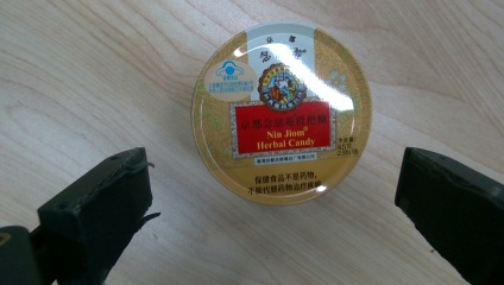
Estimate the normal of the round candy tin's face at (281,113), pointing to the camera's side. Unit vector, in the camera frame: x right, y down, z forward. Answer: (0.11, 0.17, -0.98)
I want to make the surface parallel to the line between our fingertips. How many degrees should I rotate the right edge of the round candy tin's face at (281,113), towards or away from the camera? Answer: turn it 6 degrees towards the camera
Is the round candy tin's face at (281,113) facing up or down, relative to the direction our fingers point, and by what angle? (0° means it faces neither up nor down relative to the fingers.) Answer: 8 degrees up
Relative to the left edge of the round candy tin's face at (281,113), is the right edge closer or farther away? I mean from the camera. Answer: farther away
